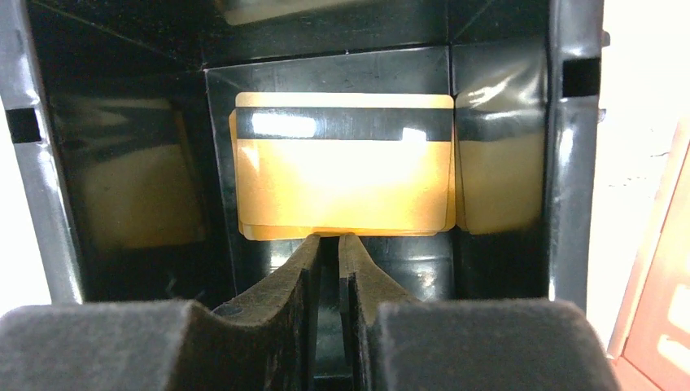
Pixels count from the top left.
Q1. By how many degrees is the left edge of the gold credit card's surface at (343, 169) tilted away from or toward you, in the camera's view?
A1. 4 deg away.

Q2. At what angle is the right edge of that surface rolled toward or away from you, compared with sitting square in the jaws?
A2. 4 deg toward.

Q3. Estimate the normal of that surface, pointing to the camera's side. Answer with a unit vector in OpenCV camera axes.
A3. (-0.07, 0.15, -0.99)

